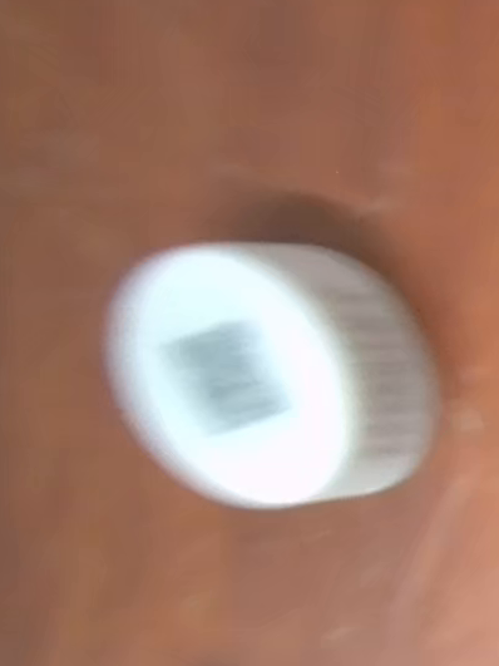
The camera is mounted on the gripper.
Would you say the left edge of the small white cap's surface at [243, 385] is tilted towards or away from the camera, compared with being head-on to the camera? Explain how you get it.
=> Normal (right, down, forward): (-0.64, 0.10, -0.76)
Result: away from the camera
